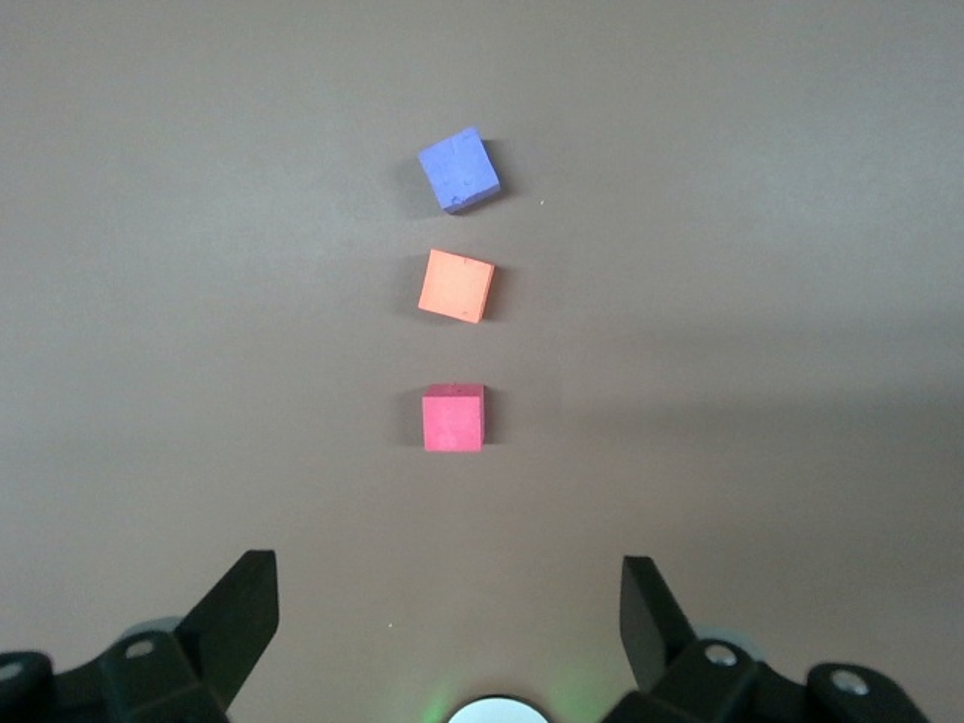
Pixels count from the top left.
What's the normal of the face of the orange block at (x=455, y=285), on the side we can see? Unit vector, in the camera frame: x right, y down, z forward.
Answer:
[-0.05, 0.20, -0.98]
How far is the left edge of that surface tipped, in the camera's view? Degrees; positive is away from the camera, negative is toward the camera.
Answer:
5
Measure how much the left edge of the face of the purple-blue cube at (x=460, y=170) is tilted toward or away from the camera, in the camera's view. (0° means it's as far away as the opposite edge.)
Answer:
Away from the camera by 2°.
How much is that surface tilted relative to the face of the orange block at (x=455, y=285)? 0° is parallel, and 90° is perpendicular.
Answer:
3°.
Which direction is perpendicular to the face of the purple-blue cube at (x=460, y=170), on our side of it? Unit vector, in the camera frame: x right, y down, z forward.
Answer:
[0.00, 0.22, -0.98]
